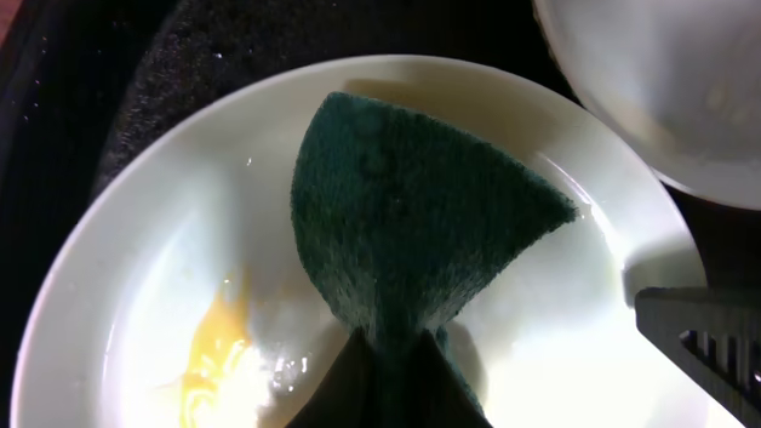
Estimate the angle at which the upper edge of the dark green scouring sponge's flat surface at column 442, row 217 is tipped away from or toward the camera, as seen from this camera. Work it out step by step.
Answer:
Normal (right, down, forward): x=0.03, y=-0.05, z=-1.00
Result: away by 3 degrees
